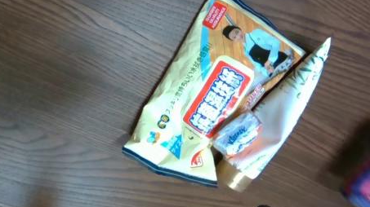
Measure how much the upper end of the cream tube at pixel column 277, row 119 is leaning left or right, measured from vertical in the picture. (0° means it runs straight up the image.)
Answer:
right by 31°
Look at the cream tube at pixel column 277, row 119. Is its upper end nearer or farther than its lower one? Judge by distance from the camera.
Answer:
farther
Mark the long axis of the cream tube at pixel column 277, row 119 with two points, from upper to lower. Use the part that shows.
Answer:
column 327, row 37 and column 234, row 189
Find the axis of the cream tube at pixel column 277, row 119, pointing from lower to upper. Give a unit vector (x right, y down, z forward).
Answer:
x=0.47, y=-0.88, z=0.08
